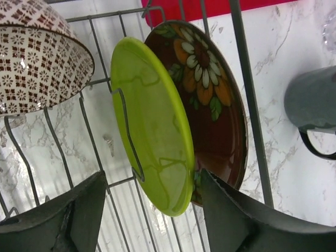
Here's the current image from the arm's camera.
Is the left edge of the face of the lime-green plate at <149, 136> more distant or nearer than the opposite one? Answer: More distant
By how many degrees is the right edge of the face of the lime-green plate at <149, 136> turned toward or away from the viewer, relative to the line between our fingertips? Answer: Toward by 63°
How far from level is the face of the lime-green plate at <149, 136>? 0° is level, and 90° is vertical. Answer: 84°
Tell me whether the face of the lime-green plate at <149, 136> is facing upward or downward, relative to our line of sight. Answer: Down
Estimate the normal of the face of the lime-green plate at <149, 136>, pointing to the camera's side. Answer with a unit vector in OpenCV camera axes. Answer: (-0.87, 0.25, -0.42)
